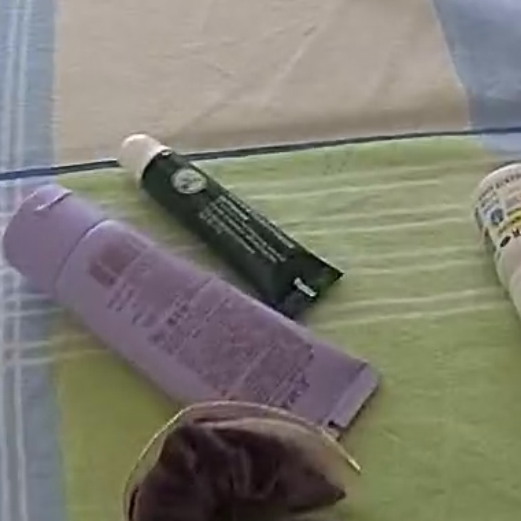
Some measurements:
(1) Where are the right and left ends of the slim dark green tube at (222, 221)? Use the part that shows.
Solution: (320, 303) and (124, 140)
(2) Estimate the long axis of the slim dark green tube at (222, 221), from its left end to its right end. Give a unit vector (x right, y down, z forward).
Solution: x=0.72, y=0.61, z=-0.33
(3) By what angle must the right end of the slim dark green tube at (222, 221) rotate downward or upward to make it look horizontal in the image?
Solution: turn it upward by 40 deg
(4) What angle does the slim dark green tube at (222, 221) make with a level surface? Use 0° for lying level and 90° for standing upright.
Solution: 6 deg
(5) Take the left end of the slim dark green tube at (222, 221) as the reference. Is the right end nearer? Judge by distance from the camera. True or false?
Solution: true
